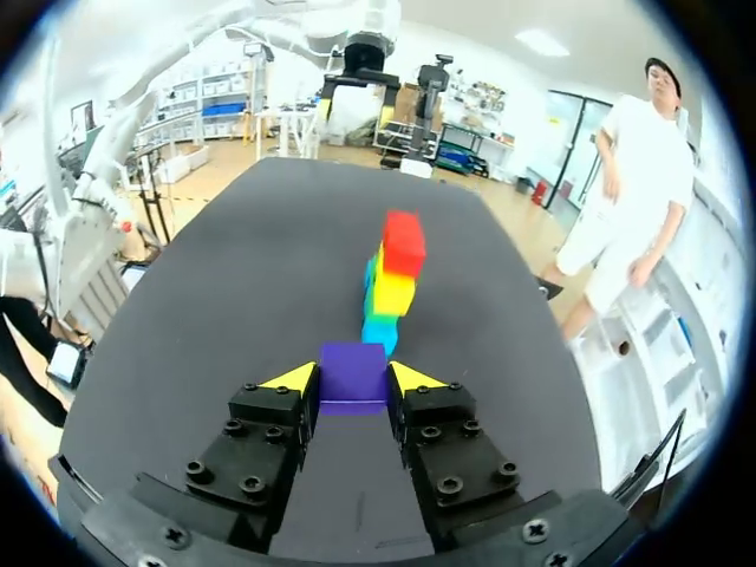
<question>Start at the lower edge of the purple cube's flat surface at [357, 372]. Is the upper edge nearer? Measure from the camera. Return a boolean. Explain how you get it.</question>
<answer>Normal (right, down, forward): x=0.06, y=-0.80, z=-0.60
Result: false</answer>
